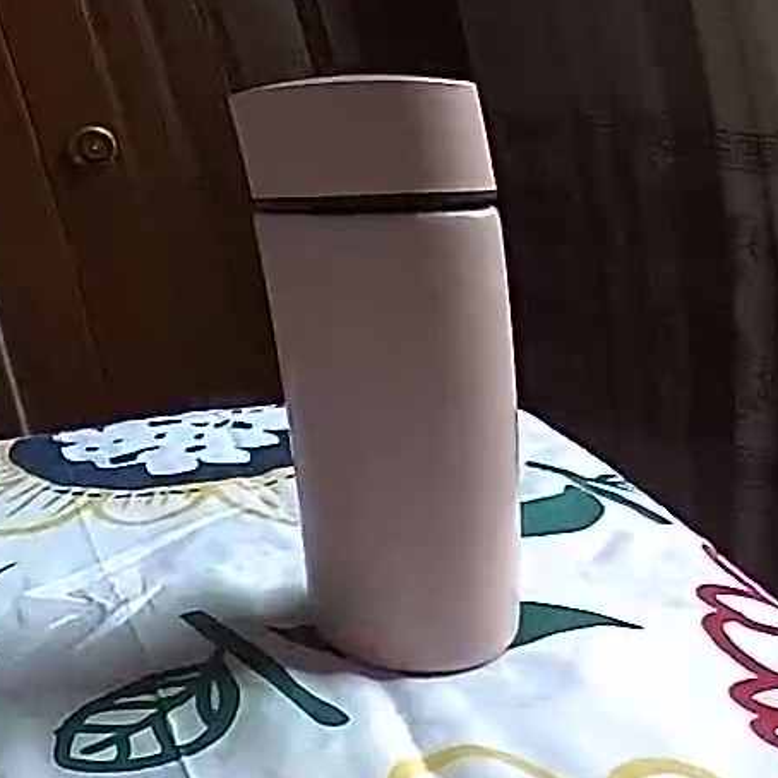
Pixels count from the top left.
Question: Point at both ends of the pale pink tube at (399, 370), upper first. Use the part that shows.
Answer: (346, 75) and (420, 672)

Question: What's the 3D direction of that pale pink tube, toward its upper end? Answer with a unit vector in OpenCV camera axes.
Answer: x=-0.06, y=-0.96, z=-0.26

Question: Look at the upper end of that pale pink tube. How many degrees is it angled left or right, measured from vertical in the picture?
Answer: left by 7°

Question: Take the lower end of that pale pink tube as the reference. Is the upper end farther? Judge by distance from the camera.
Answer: no

